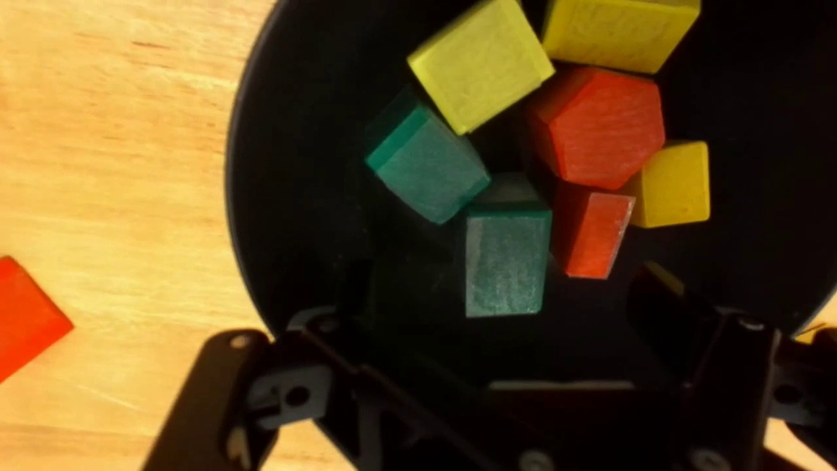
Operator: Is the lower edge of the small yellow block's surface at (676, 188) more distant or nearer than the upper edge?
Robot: more distant
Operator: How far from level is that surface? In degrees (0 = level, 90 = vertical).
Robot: 12°
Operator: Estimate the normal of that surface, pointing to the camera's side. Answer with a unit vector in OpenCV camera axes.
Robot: [-0.11, 0.32, -0.94]
